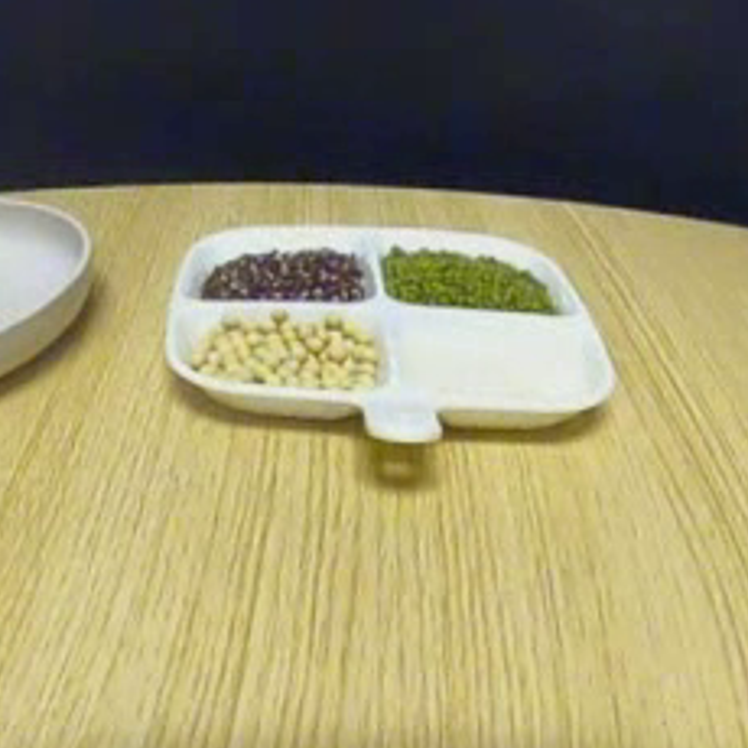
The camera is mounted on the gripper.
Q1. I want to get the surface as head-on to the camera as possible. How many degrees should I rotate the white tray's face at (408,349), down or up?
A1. turn it down by 61 deg

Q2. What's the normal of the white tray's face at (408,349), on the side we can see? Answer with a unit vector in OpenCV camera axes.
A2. [-0.01, -0.86, -0.51]

